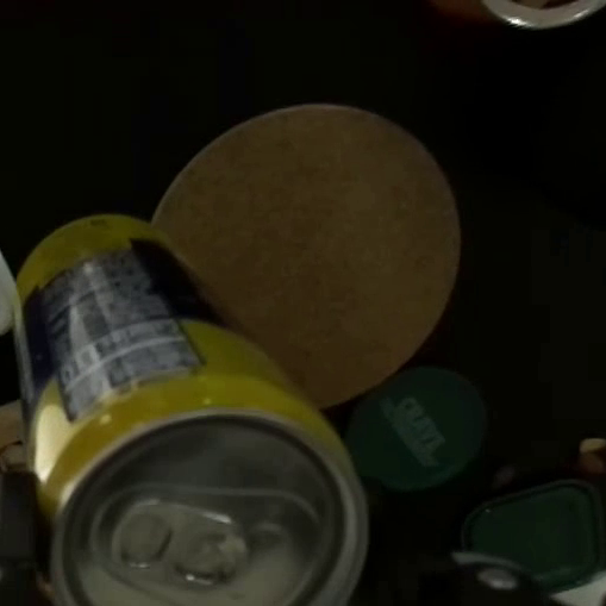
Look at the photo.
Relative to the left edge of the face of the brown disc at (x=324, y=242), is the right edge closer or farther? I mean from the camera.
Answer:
farther
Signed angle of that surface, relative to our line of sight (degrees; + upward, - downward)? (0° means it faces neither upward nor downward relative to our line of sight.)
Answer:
-15
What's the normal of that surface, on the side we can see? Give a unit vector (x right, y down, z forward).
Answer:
[0.27, 0.30, -0.91]
